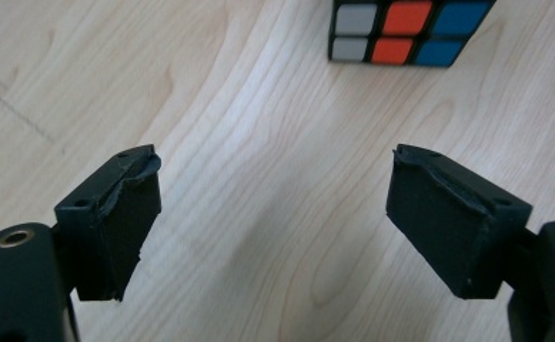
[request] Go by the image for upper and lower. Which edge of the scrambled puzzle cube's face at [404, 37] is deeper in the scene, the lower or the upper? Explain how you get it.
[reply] Normal (right, down, forward): (-0.17, 0.91, -0.37)
Result: The lower edge
